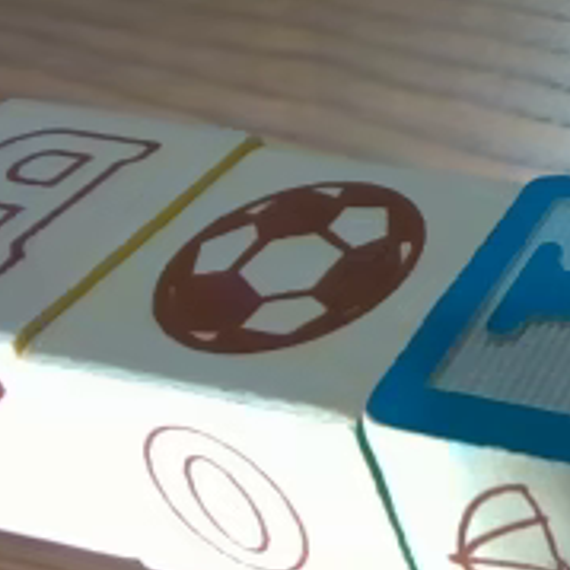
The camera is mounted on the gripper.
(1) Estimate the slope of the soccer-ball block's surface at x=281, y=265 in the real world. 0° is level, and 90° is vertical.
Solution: 74 degrees
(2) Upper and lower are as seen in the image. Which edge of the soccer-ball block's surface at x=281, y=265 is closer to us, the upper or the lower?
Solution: the lower edge
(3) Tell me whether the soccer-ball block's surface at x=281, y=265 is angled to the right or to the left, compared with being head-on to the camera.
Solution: to the left
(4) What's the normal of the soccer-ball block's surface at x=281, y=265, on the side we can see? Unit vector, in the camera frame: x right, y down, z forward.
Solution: (-0.34, -0.73, -0.59)
